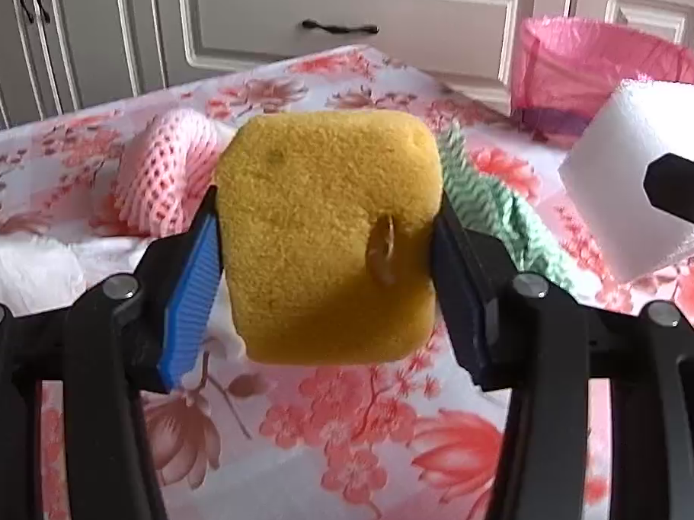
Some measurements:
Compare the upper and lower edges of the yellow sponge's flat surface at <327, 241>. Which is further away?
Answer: The lower edge.
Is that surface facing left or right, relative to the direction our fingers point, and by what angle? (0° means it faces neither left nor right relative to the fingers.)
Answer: Left by 3 degrees.
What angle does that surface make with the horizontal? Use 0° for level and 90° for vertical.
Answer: 66 degrees.
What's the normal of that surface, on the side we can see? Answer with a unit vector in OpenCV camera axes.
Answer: (0.01, 0.38, -0.93)
